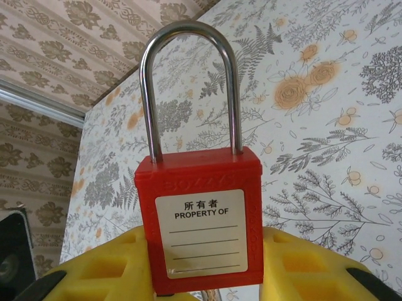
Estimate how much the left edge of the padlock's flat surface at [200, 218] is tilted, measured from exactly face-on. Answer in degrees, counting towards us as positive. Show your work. Normal (right, down, forward): (0.01, 0.27, -0.96)
Result: 0
